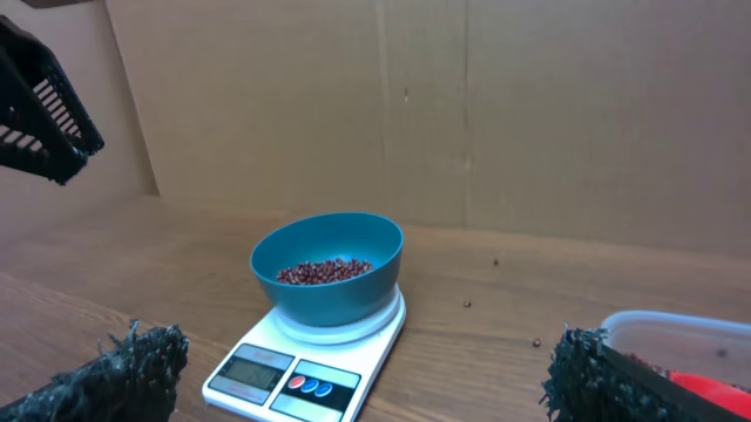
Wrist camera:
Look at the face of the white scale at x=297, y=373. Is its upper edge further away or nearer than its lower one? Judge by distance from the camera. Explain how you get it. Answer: Normal (right, down, forward): [-0.14, -0.87, -0.47]
Result: further away
